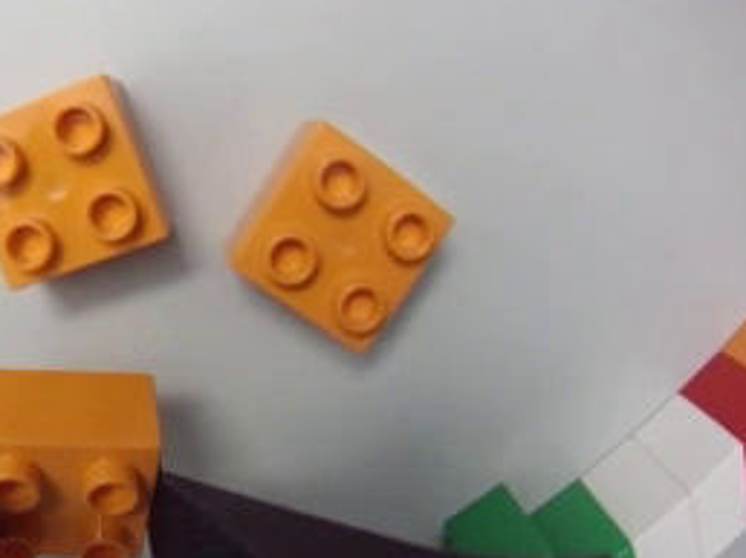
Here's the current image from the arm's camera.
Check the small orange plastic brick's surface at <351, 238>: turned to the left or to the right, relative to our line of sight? to the right
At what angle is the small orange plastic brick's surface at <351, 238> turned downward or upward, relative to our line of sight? 11 deg downward
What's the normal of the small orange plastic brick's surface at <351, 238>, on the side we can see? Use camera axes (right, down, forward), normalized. x=0.29, y=0.25, z=-0.92
